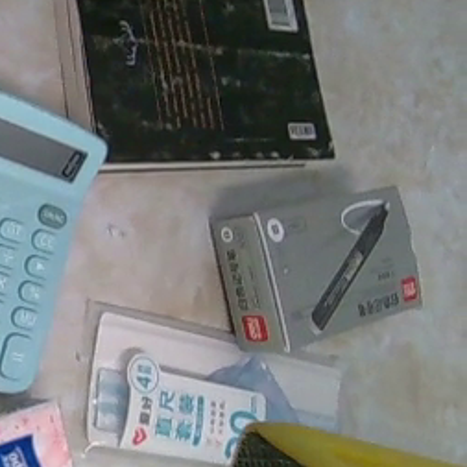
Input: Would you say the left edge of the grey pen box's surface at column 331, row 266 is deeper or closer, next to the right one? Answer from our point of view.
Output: closer
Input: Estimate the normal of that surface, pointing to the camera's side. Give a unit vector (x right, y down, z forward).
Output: x=0.77, y=-0.11, z=-0.63
